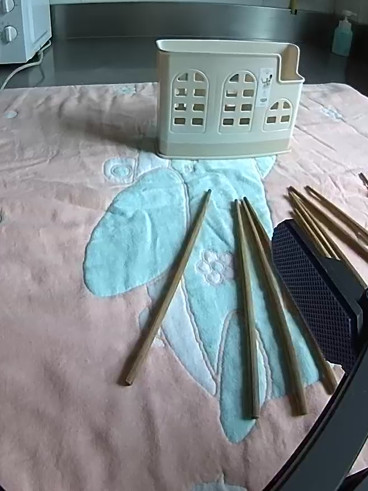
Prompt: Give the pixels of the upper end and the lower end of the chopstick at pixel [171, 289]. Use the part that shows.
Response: [210, 190] and [126, 384]

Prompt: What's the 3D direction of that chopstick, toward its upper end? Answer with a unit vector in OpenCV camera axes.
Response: (0.28, -0.70, 0.66)

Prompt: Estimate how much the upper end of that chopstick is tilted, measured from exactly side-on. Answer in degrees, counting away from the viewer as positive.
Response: 37

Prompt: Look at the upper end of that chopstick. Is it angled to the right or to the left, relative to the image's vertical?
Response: right

